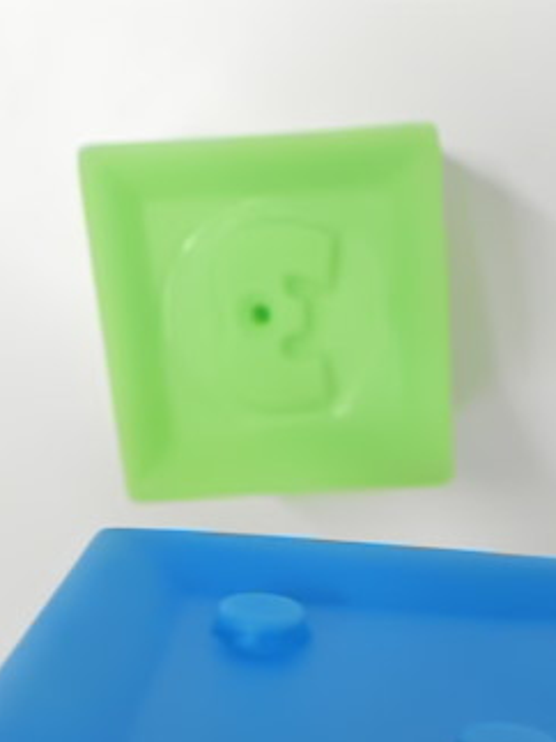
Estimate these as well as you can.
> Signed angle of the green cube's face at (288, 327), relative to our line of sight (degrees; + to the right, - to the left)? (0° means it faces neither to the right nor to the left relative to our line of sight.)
-8
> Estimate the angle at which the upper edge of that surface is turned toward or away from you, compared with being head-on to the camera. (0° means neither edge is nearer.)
Toward by 4 deg.
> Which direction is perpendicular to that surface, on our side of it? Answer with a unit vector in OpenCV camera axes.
[-0.15, 0.11, -0.98]
